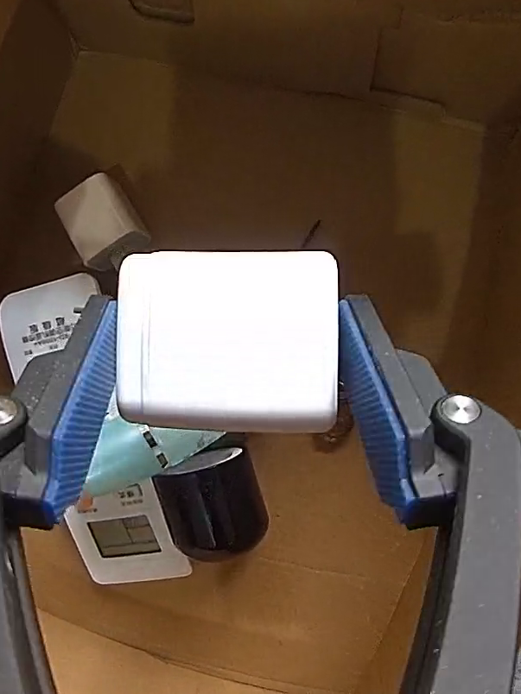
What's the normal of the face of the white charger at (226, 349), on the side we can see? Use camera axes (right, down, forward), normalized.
[-0.10, -0.06, -0.99]
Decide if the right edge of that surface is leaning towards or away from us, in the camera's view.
Towards
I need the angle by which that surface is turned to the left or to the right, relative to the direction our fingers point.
11° left
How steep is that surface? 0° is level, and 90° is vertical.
8°
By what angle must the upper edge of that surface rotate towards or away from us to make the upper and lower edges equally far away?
Turn it 3° towards us
